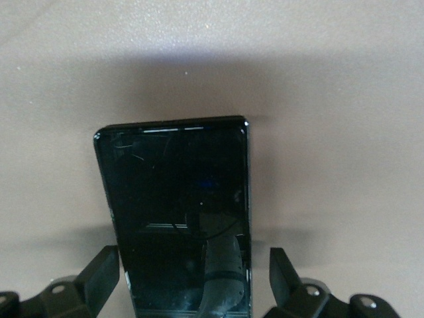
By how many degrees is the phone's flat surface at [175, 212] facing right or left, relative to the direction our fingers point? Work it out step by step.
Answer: Normal (right, down, forward): x=-0.02, y=0.33, z=-0.94
Fingers: x=0.00, y=-0.11, z=0.99
Result: Left by 2 degrees.
